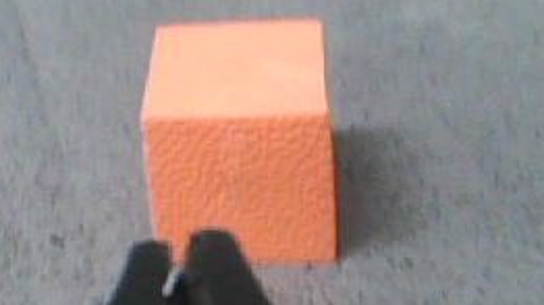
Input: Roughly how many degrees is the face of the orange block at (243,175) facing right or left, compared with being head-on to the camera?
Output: Left by 3 degrees
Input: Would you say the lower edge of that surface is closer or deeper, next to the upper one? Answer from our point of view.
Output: Deeper
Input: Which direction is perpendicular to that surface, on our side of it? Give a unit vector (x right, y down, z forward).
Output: x=-0.02, y=0.62, z=-0.79
